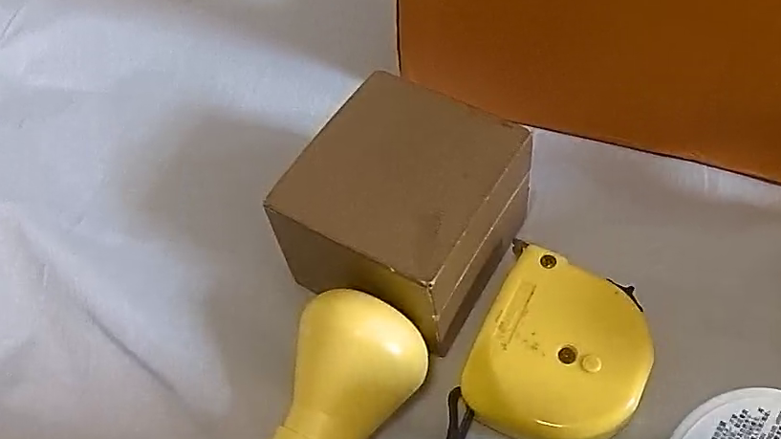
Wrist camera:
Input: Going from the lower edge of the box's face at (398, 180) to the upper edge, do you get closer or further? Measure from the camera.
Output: Further
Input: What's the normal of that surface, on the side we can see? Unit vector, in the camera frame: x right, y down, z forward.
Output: [-0.12, -0.56, -0.82]
